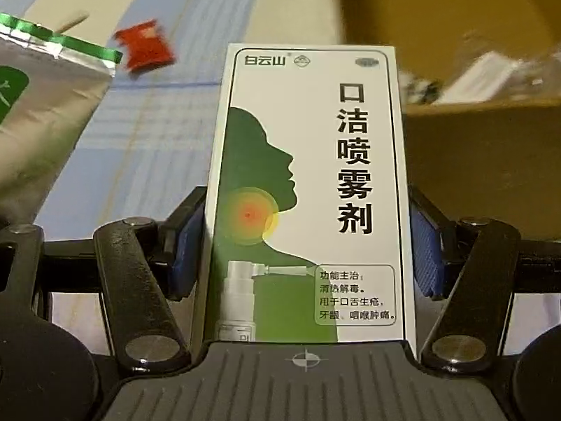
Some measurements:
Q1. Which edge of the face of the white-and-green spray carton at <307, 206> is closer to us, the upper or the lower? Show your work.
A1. Normal (right, down, forward): x=-0.05, y=-0.40, z=-0.92
Result: Lower

